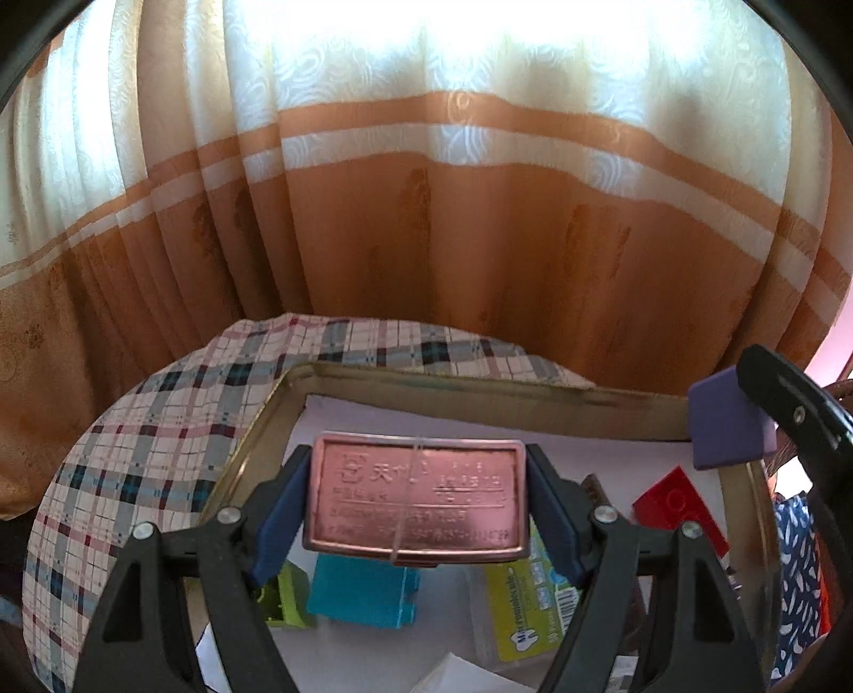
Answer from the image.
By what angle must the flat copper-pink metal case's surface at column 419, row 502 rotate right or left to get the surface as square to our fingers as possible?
0°
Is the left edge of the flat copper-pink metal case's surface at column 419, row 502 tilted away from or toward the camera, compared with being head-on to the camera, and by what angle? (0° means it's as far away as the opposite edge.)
toward the camera by 2°
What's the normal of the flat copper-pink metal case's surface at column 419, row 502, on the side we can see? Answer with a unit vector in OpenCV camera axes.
(0.04, -0.55, -0.83)
